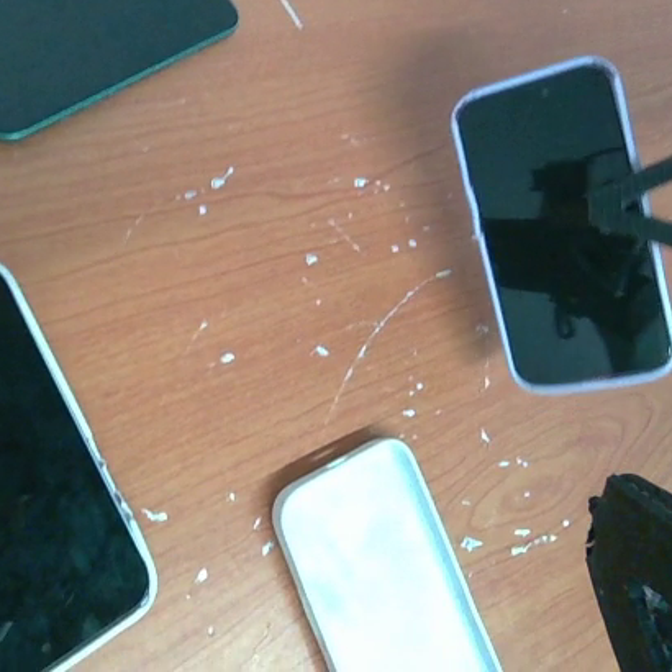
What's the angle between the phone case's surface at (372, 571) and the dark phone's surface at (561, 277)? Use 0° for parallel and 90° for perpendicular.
52°
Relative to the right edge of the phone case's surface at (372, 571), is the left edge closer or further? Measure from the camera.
closer
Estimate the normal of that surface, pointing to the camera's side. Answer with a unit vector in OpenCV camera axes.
x=0.48, y=-0.16, z=-0.86
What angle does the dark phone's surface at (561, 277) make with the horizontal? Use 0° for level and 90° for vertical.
52°
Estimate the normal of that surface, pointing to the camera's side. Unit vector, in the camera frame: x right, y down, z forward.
x=-0.33, y=0.16, z=-0.93
